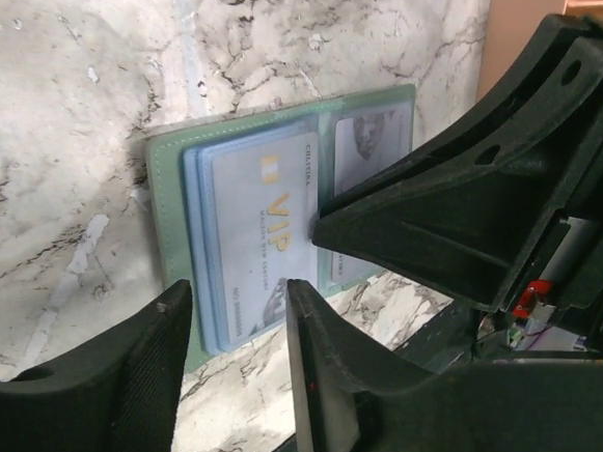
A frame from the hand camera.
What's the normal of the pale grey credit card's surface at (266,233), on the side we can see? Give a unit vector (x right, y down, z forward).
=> x=0.68, y=0.28, z=-0.68
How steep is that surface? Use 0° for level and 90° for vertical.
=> 1°
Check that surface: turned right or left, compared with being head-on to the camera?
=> Right
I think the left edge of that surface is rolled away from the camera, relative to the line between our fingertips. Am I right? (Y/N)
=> N
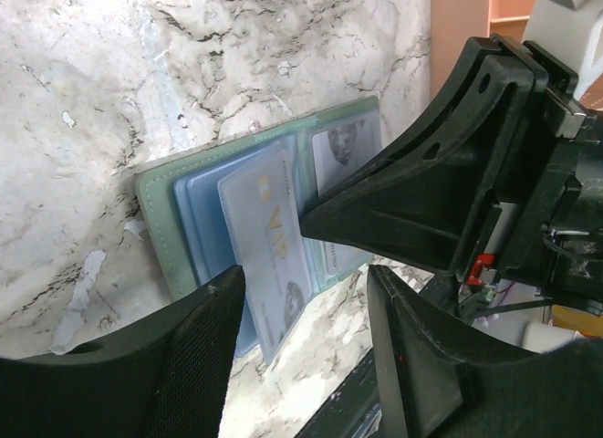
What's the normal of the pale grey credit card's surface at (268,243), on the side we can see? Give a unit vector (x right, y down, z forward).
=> x=0.80, y=0.08, z=-0.59
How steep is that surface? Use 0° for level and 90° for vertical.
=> 9°
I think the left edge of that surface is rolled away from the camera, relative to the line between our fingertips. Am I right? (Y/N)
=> N
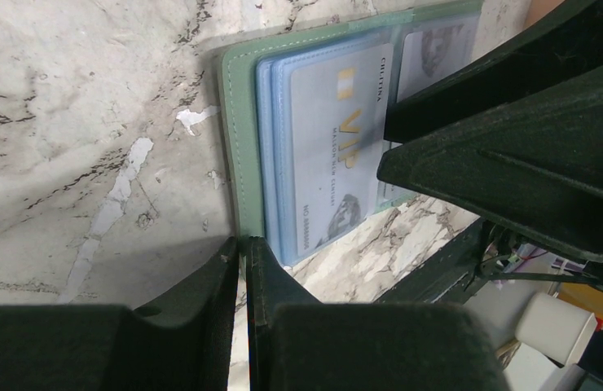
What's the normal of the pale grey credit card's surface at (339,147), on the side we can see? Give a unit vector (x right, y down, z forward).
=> x=0.65, y=0.38, z=-0.65
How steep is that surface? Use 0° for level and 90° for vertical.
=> 1°
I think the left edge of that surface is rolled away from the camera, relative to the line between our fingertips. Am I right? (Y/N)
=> N
